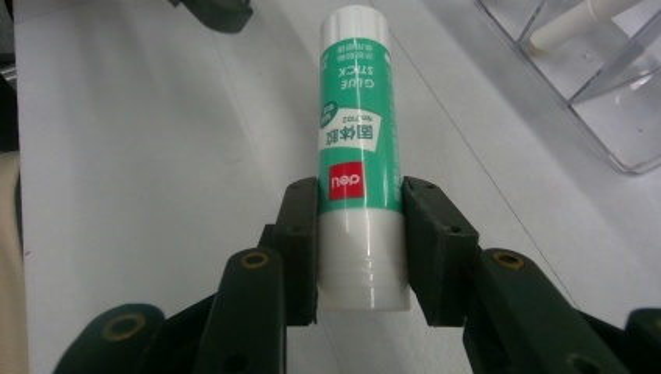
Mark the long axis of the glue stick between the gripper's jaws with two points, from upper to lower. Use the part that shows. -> (353, 6) and (365, 309)
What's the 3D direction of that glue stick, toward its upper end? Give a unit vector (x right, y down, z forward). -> (-0.01, -0.95, 0.32)
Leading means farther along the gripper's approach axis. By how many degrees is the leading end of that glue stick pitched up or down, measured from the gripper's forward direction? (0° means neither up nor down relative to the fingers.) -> up by 54°
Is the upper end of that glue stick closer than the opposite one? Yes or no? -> no
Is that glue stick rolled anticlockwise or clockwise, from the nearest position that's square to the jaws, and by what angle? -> anticlockwise by 1°
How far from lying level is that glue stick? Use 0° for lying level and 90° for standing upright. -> 4°
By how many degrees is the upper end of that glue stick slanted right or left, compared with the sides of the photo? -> left by 2°
